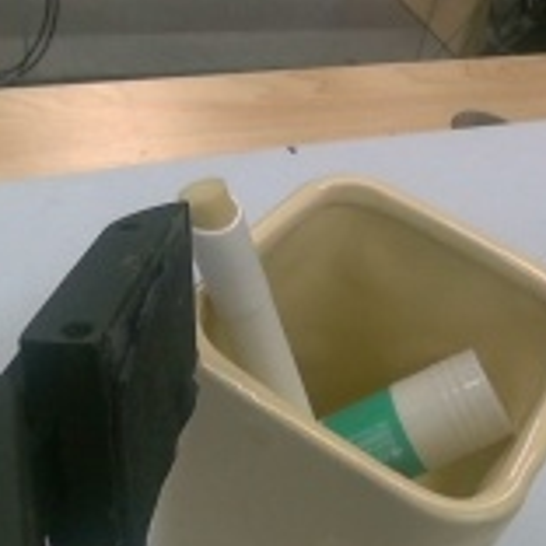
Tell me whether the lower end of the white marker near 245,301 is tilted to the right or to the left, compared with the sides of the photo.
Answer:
To the right
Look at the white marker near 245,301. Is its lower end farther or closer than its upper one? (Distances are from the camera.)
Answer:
Farther
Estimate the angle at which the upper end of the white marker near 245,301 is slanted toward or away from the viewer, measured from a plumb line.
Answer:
Away from the viewer by 13 deg
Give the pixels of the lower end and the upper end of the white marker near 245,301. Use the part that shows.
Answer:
295,420 and 196,183
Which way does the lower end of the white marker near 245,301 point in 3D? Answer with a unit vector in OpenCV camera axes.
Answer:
[0.32, 0.82, 0.47]
